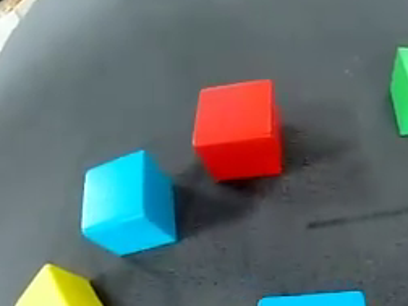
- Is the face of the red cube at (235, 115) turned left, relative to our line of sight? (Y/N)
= Y
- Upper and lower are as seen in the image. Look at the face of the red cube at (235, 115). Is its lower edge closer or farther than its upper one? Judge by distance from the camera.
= closer
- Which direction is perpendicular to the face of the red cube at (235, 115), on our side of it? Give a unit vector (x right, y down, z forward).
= x=-0.32, y=-0.49, z=-0.81
